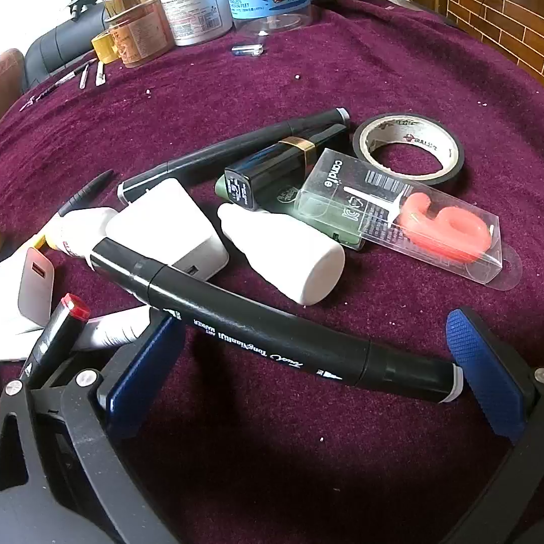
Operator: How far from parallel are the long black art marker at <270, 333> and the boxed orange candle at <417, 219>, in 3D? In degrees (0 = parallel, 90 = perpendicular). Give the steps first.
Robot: Ends: left <93, 248>; right <458, 386>
Axis, right to left (right, down, forward): [-0.93, -0.34, 0.16]
Other ends: right <525, 269>; left <306, 173>
Other axis, left to right: [0.87, 0.43, -0.25]
Result: 8 degrees
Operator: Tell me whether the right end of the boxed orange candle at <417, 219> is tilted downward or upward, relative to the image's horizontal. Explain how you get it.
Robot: Ends: right <525, 269>; left <306, 173>
Result: downward
